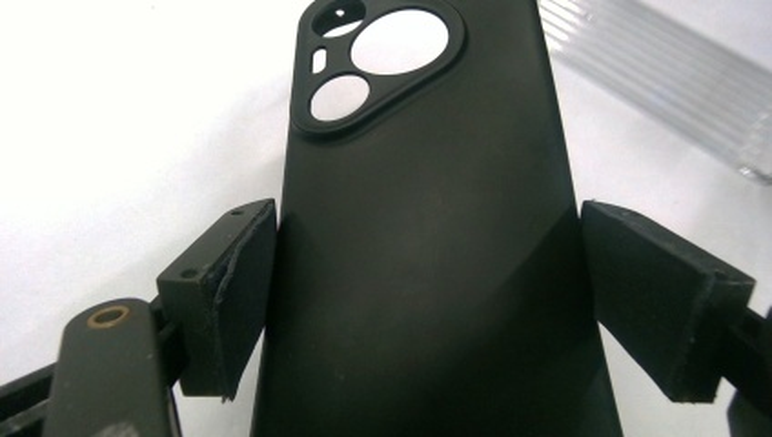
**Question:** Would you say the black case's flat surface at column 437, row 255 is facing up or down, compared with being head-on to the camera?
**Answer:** Up

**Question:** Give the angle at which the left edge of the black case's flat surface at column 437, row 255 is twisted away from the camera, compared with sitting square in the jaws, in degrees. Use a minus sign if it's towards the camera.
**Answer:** 4

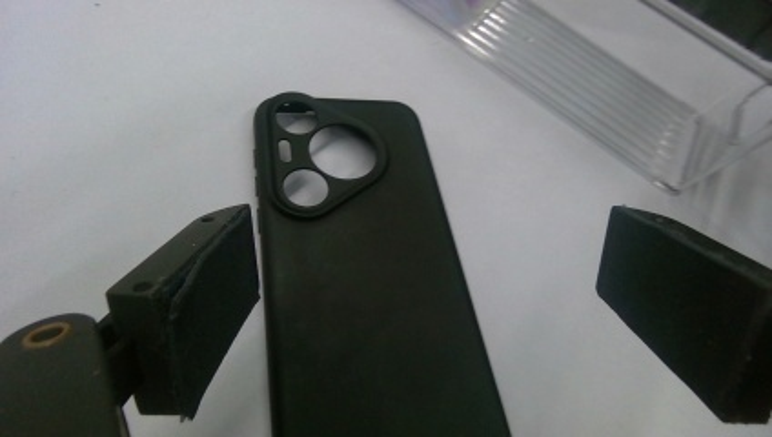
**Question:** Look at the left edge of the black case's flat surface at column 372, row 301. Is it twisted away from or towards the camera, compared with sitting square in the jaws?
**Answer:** Towards the camera

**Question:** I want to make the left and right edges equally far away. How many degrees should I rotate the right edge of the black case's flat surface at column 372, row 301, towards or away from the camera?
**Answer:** Turn it towards the camera by 13 degrees

